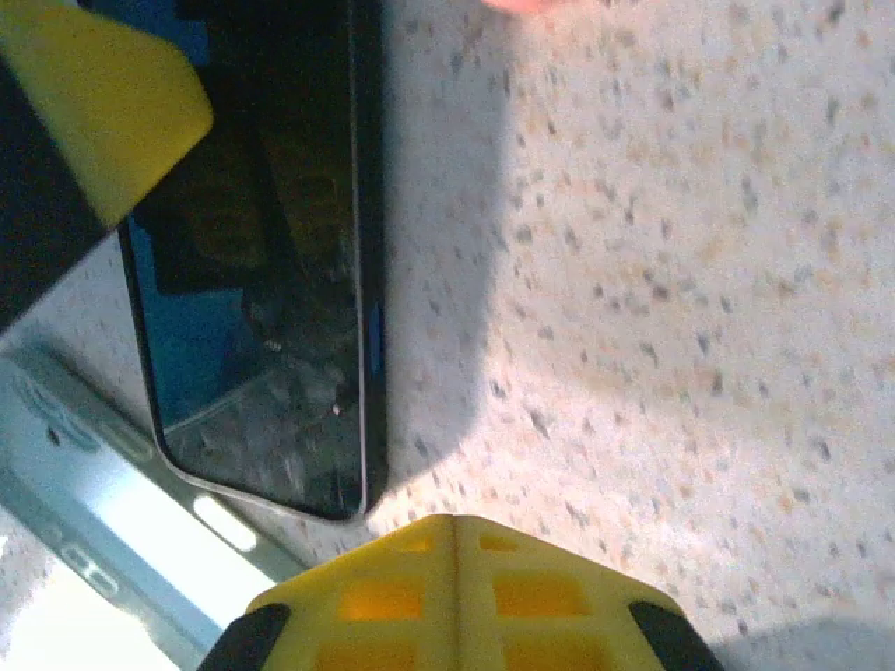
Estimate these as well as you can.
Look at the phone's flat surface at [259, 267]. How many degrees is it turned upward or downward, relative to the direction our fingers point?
7 degrees up
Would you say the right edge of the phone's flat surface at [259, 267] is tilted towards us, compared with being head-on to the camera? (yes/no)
Yes
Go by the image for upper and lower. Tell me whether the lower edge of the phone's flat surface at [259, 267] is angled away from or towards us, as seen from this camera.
Away
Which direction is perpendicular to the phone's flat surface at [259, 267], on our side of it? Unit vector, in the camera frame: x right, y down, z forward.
(-0.36, 0.30, -0.88)
